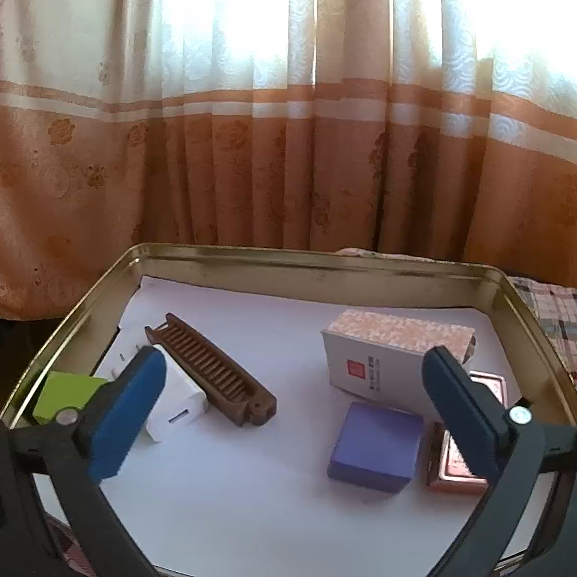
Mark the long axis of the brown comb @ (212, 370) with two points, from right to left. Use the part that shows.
(268, 421) and (158, 314)
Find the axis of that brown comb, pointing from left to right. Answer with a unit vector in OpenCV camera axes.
[0.73, 0.44, -0.52]
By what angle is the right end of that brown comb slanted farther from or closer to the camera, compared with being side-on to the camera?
35 degrees closer
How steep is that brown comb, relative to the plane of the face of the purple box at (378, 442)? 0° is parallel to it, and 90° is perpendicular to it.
3 degrees
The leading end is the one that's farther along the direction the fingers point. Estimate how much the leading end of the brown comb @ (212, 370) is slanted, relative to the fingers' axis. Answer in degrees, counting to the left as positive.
49
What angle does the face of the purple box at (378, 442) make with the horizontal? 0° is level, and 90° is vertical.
2 degrees
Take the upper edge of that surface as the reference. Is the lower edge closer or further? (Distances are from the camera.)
closer
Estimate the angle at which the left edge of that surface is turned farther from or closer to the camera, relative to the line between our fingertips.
1 degree farther
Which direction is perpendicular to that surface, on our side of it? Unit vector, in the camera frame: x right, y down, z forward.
[0.00, -0.81, -0.59]
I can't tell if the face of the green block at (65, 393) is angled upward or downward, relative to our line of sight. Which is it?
up
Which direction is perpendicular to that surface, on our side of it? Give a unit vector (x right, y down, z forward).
[0.10, -0.85, -0.52]
